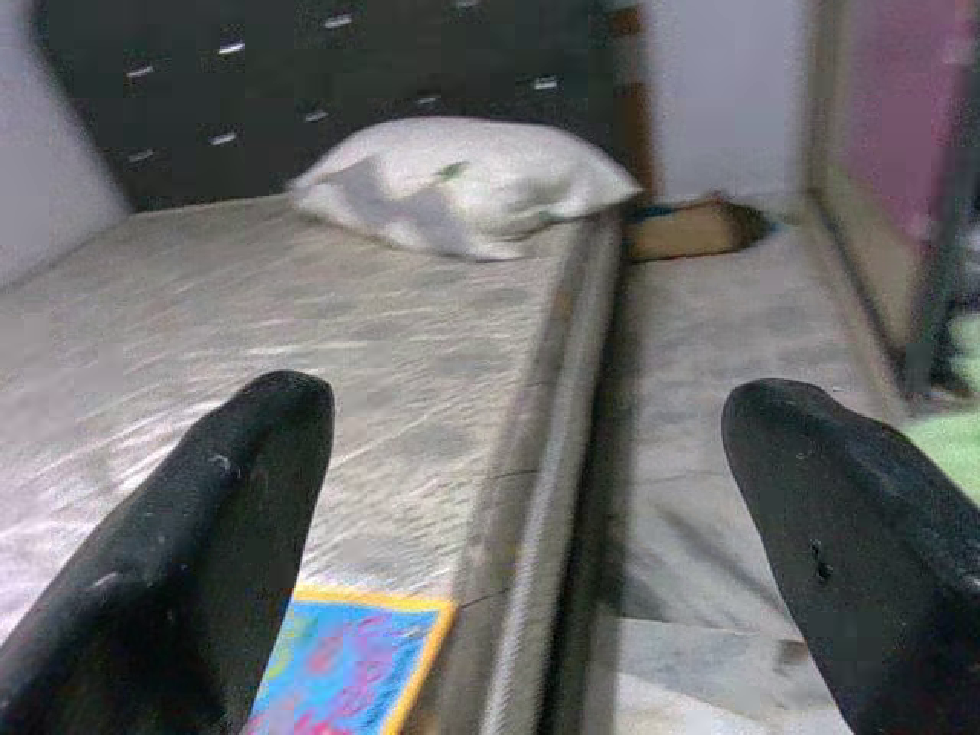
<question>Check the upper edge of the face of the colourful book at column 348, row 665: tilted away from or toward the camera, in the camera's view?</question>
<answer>away</answer>
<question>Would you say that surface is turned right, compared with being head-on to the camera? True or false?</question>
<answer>false</answer>
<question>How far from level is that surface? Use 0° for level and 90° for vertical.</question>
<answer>10 deg</answer>
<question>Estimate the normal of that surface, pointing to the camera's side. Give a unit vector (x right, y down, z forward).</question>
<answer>(-0.17, -0.89, -0.42)</answer>
